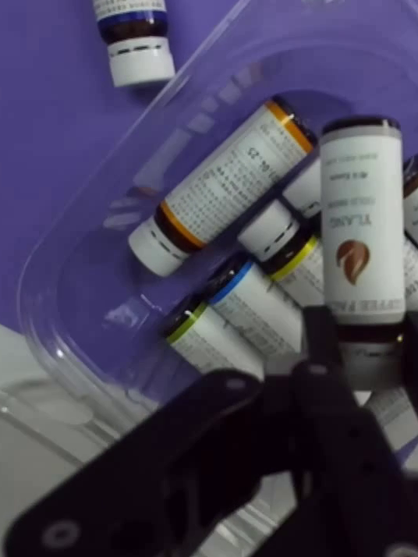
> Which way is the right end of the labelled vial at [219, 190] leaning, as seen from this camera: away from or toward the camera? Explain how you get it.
Ends: right [297, 116]; left [141, 262]
Axis, left to right (right, down, forward): x=0.71, y=-0.64, z=-0.30
Result: Toward.
